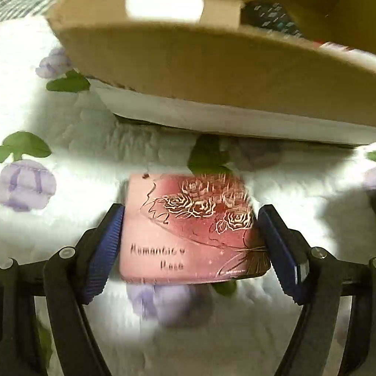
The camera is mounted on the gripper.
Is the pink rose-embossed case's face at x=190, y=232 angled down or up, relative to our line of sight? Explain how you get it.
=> Normal (right, down, forward): (0.05, -0.47, -0.88)
Result: Up.
